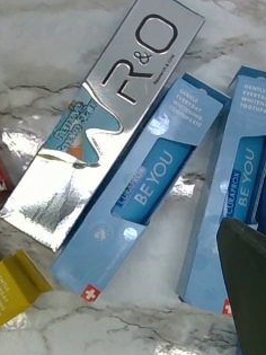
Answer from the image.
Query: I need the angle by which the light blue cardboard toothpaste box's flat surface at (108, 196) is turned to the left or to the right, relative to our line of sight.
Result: 0 degrees
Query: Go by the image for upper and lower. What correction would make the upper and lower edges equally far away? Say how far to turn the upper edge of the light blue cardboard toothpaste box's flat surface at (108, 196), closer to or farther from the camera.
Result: turn it closer to the camera by 2 degrees
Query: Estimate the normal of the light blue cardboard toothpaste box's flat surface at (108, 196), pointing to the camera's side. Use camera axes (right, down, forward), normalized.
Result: x=0.05, y=-0.08, z=-1.00
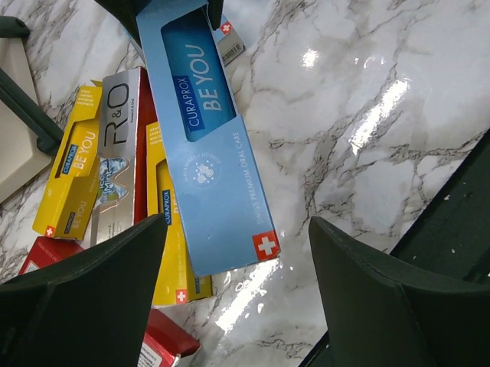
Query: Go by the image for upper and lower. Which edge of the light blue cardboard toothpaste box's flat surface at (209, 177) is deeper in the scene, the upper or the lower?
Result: upper
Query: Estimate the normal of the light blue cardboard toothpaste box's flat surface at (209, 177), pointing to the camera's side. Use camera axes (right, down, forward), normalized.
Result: x=-0.10, y=-0.21, z=-0.97
